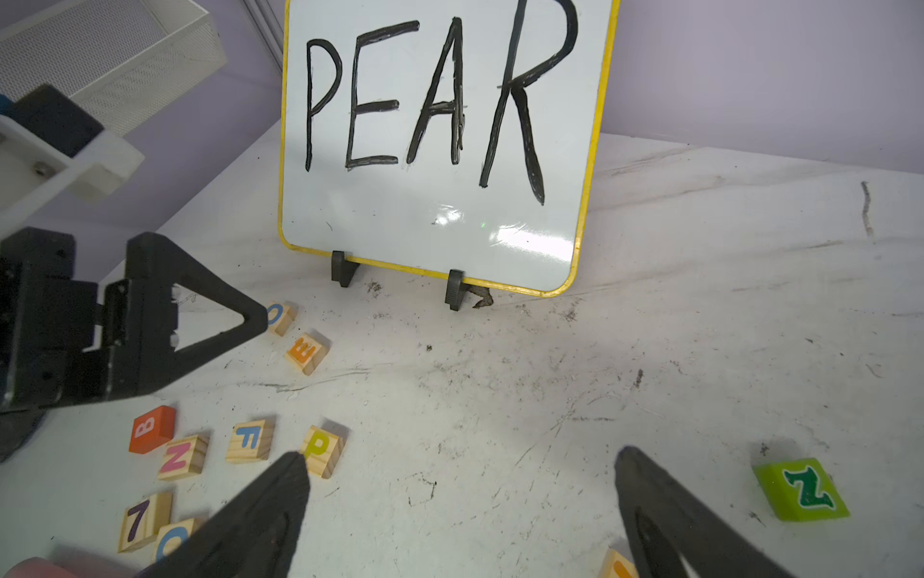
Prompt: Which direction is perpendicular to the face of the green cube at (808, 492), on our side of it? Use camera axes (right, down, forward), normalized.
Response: x=-0.20, y=-0.53, z=-0.82

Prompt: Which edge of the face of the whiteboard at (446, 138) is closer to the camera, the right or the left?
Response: Right.

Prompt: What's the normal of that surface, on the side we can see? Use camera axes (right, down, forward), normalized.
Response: x=-0.36, y=0.11, z=-0.93

